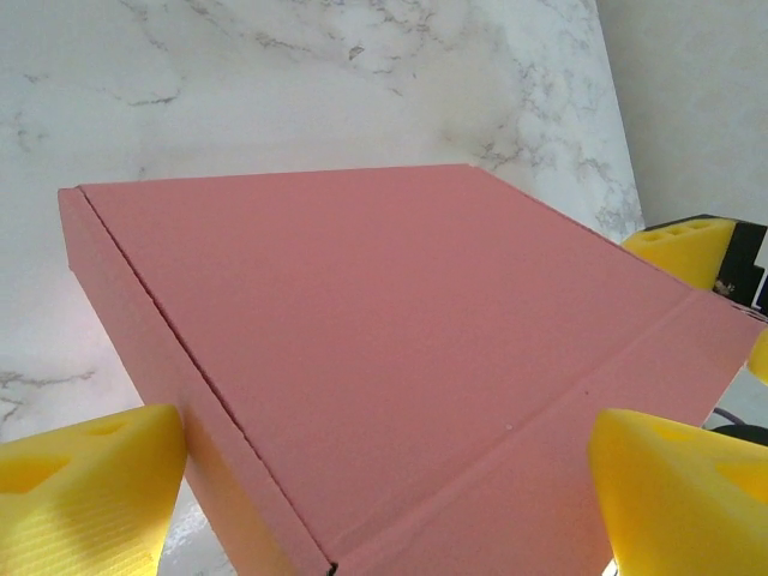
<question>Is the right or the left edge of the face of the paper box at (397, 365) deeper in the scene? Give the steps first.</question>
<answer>Normal (right, down, forward): (0.26, -0.79, -0.55)
Result: the right edge</answer>
